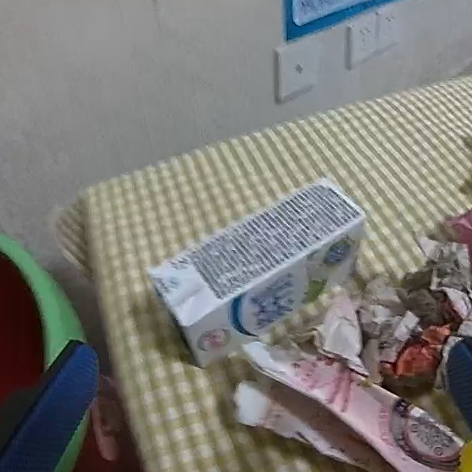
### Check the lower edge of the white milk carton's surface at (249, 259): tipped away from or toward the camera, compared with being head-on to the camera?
Toward

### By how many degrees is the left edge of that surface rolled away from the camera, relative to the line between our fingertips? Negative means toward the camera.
2

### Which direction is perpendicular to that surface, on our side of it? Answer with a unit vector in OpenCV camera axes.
[-0.09, -0.63, -0.77]

